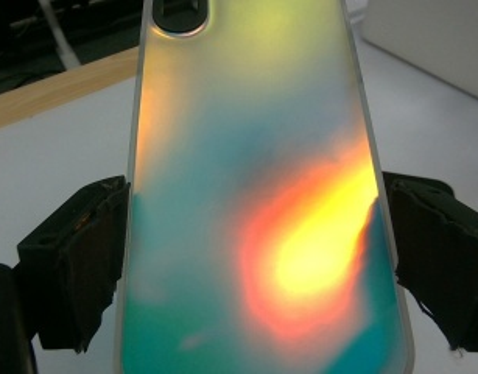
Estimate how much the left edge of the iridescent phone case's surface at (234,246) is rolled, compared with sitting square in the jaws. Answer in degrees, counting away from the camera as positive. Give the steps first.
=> Normal (right, down, forward): [0.10, -0.26, -0.96]
Line between the fingertips: [1.00, 0.00, 0.04]
Result: -3
